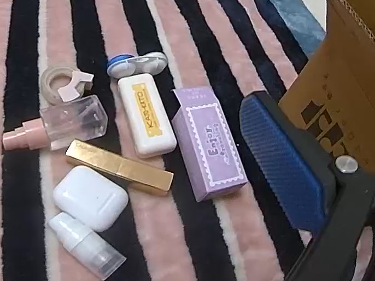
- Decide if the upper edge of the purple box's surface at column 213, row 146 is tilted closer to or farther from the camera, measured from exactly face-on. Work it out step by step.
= Normal (right, down, forward): (0.24, -0.46, -0.85)
Result: farther
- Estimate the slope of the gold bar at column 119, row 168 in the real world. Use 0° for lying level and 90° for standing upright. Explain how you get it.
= Ends: left column 68, row 146; right column 171, row 186
Axis, right to left (right, down, forward): (-0.92, -0.34, -0.18)
Up: (0.32, -0.45, -0.84)
Result: 1°
